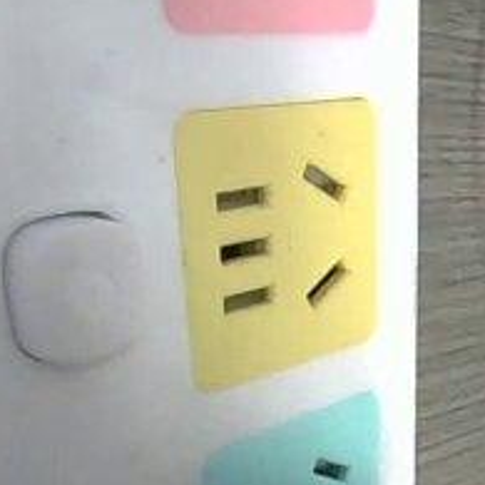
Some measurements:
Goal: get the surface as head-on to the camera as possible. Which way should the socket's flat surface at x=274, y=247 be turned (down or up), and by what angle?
turn it up by 10 degrees
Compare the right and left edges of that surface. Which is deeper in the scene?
right
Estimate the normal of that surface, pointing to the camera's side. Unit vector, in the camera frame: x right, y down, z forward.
[0.65, 0.13, -0.75]
